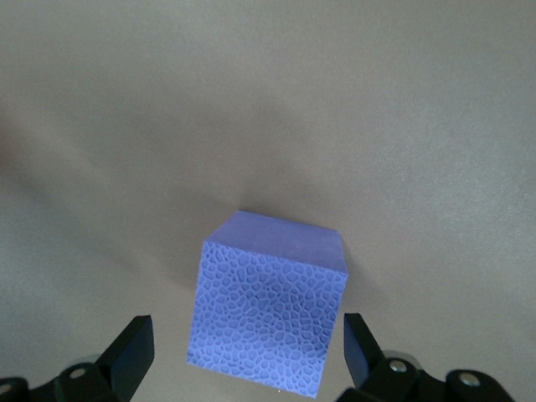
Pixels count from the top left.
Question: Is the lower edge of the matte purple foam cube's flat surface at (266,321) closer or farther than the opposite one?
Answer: Farther

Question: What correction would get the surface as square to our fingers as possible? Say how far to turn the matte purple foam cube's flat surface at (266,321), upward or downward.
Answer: Turn it up by 1°

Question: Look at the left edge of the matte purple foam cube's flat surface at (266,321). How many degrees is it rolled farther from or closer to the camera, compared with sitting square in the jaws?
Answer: Farther by 8°

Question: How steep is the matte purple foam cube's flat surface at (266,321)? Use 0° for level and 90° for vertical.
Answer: 3°

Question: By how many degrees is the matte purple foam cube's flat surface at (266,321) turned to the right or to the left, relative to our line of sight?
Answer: Left by 9°

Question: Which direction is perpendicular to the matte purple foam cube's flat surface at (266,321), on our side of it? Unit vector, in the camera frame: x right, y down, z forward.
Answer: x=-0.14, y=0.13, z=-0.98

